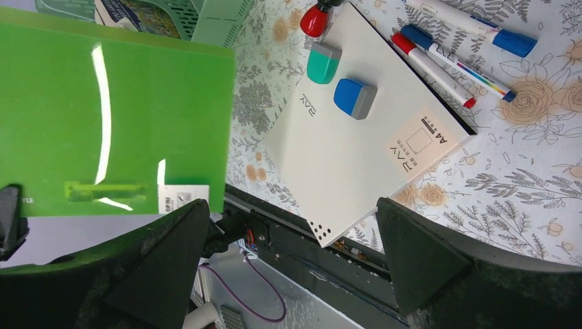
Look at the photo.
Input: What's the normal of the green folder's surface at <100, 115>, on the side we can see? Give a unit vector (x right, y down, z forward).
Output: x=0.26, y=0.39, z=-0.88
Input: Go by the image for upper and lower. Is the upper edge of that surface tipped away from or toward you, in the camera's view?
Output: toward me
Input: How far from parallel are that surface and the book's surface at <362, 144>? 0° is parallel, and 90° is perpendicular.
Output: 66 degrees
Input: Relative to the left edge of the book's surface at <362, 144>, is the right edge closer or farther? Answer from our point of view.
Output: closer
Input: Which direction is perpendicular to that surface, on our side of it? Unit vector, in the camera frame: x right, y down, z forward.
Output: x=-0.77, y=0.16, z=-0.62
